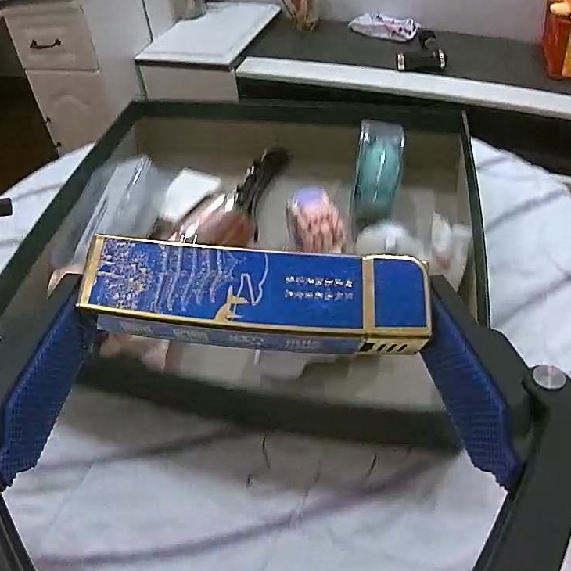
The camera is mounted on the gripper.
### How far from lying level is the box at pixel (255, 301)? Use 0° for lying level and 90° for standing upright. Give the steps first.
Ends: left (80, 284); right (432, 305)
Axis, right to left (right, down, forward): (-1.00, -0.05, -0.01)
Up: (-0.07, -0.58, -0.81)
Result: 6°

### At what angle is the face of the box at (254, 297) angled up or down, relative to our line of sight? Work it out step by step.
Normal (right, down, forward): (0.03, -0.29, -0.96)
Result: Up by 16°

